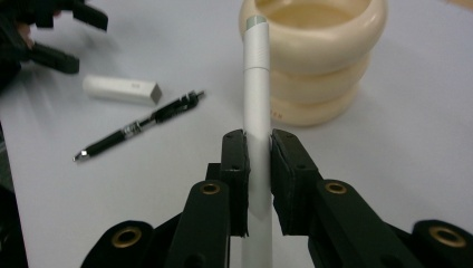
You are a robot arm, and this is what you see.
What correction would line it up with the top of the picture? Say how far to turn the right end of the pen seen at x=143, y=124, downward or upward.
Turn it 27° downward
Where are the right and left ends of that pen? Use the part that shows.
x=204, y=93 and x=73, y=160
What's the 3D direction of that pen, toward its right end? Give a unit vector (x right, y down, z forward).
[0.87, -0.47, 0.15]
